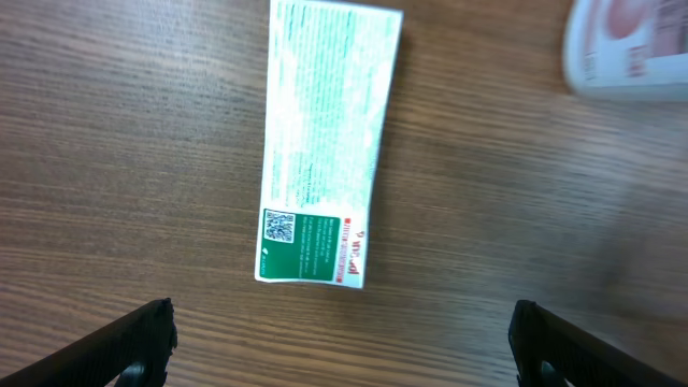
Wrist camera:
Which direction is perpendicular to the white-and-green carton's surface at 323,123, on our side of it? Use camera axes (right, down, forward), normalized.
[0.02, 0.20, -0.98]

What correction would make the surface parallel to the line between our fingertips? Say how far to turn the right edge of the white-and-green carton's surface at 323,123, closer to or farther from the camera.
turn it 2 degrees closer to the camera

